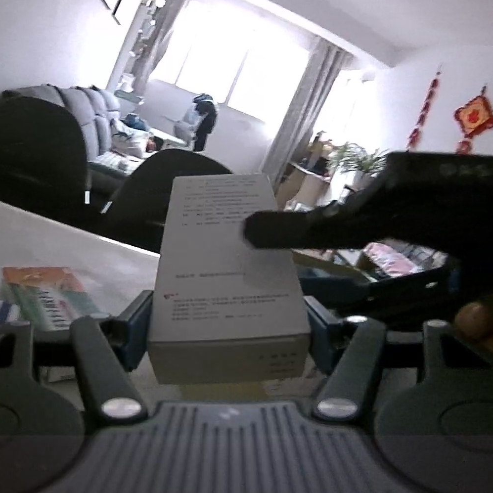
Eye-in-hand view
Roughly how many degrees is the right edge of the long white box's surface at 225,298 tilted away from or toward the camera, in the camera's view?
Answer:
Toward by 4 degrees.
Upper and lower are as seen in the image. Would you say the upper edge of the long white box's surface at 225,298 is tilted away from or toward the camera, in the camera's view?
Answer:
Away.
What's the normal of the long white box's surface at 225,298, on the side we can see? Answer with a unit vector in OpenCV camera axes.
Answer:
[-0.02, -0.75, -0.66]
